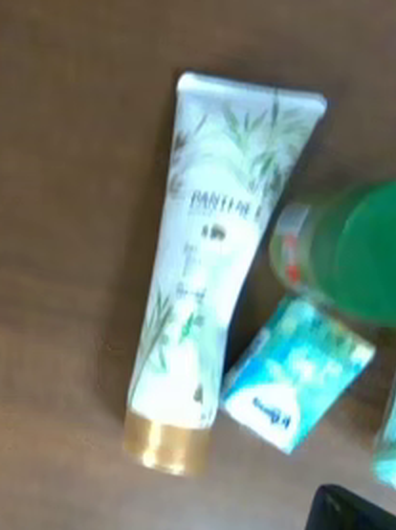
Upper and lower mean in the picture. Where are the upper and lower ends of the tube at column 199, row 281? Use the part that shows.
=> column 246, row 81 and column 154, row 469
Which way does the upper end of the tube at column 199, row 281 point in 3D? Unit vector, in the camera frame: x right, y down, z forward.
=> (0.21, -0.97, 0.09)
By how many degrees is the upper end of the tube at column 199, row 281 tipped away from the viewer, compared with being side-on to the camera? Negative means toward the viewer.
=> 4
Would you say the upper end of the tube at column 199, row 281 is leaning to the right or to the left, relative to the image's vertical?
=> Right.
